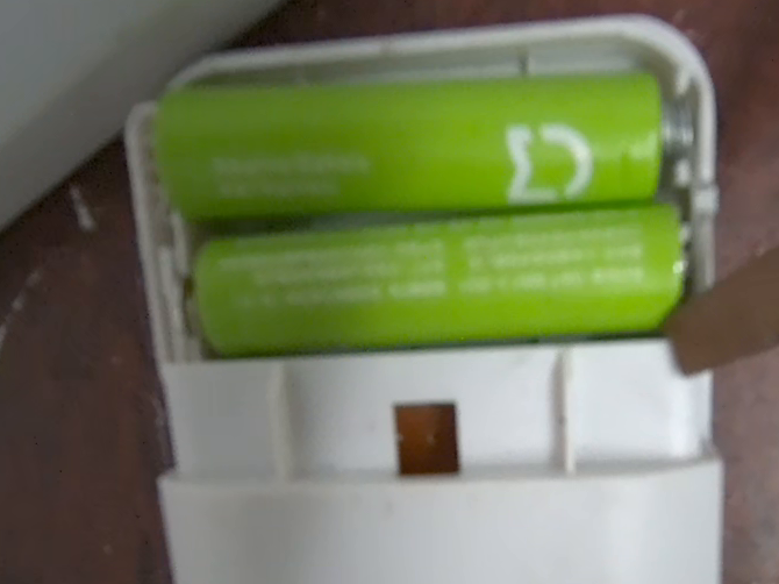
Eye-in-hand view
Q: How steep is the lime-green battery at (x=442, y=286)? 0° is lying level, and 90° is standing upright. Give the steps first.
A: Ends: right (x=685, y=269); left (x=192, y=304)
Axis, left to right (right, down, forward): (0.98, -0.08, -0.17)
Up: (-0.22, 0.03, -0.98)
Result: 3 degrees
